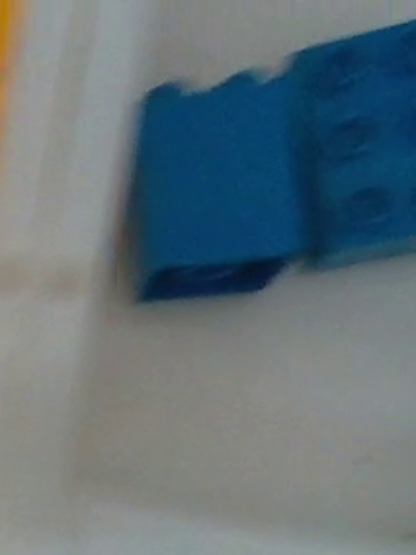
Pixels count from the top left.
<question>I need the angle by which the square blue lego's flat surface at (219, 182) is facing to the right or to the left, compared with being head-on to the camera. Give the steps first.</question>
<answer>Normal (right, down, forward): (0.15, -0.28, -0.95)
Result: Right by 10 degrees</answer>
